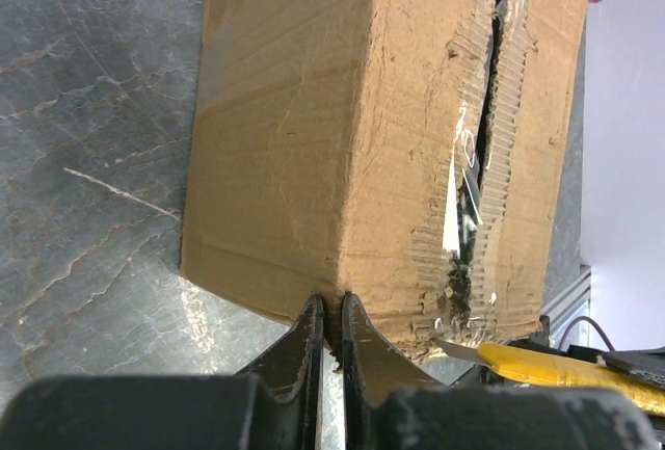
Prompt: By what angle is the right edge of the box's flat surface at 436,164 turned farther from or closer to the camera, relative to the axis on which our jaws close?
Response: 38° farther

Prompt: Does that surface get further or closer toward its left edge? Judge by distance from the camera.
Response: closer

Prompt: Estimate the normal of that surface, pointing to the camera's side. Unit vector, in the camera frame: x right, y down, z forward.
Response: x=0.61, y=0.09, z=-0.79

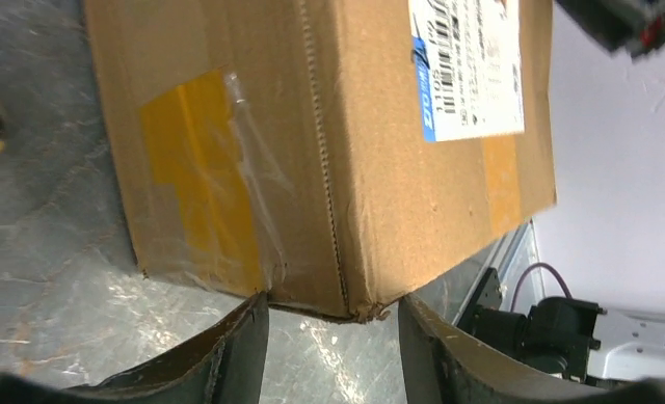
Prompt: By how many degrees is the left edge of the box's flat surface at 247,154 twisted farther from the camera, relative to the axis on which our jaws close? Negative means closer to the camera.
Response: 38

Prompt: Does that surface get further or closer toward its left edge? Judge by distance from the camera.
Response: further

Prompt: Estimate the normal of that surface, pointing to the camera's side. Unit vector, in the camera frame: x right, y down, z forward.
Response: x=-0.62, y=0.14, z=-0.77

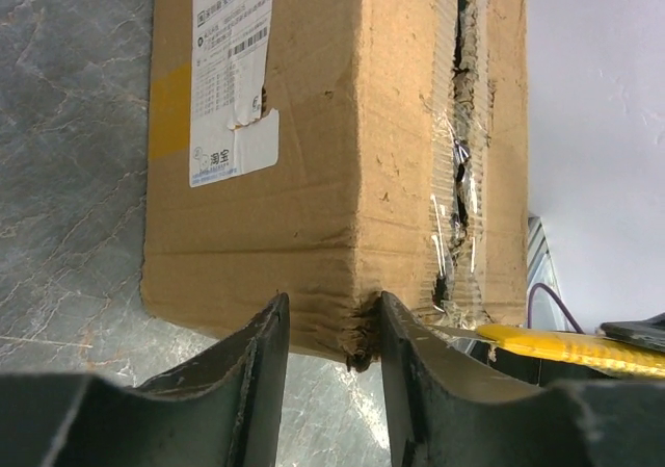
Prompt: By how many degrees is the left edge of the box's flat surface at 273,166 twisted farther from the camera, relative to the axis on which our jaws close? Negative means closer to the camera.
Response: 44

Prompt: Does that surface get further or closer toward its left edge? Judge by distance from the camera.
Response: further

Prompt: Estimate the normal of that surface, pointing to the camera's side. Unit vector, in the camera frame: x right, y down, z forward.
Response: x=-0.70, y=-0.06, z=-0.71

